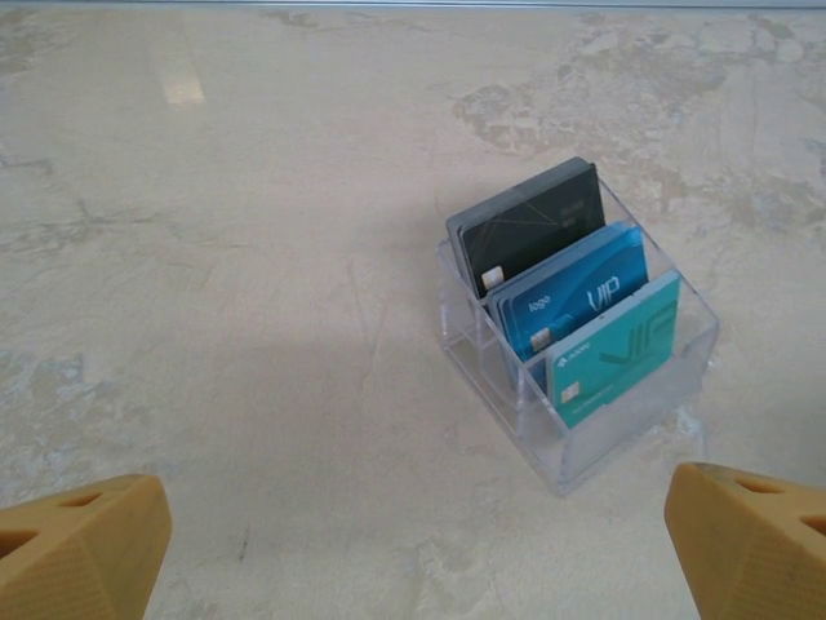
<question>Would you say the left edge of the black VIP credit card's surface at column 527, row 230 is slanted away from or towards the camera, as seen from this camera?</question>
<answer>Towards</answer>
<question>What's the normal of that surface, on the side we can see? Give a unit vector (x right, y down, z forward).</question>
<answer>[0.45, 0.19, -0.87]</answer>
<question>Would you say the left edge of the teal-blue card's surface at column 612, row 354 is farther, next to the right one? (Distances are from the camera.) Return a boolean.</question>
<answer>False</answer>
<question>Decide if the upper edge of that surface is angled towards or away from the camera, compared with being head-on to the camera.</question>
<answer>Towards</answer>
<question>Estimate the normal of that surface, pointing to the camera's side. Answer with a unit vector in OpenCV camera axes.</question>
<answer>[0.52, 0.38, -0.76]</answer>
